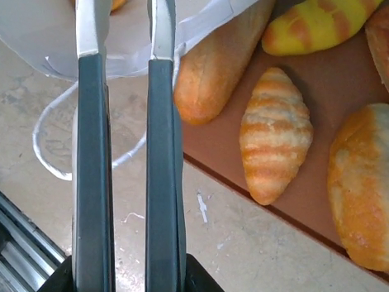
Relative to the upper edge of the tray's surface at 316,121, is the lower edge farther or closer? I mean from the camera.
Closer.
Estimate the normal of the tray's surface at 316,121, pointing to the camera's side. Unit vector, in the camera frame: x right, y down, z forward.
(-0.14, -0.19, -0.97)
